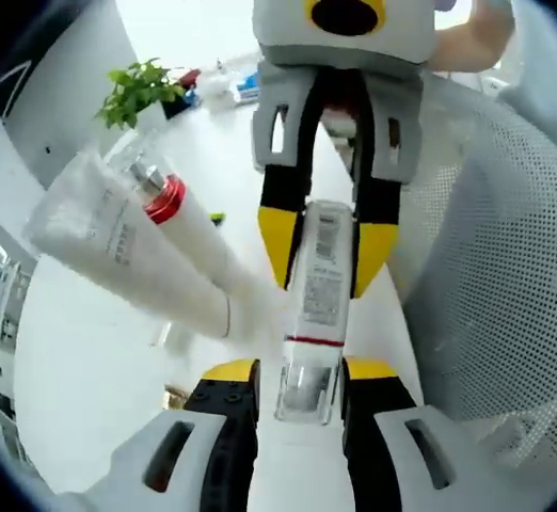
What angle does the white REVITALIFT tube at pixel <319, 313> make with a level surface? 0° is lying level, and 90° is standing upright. 6 degrees
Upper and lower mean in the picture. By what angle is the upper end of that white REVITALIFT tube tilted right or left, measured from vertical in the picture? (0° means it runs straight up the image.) 8 degrees right
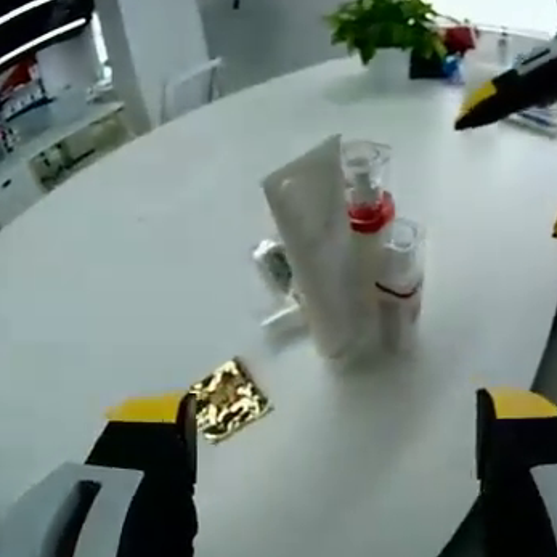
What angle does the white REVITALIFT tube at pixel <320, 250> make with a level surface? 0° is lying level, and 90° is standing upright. 86 degrees
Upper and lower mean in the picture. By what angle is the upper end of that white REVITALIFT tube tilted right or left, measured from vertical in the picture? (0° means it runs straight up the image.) 12 degrees left
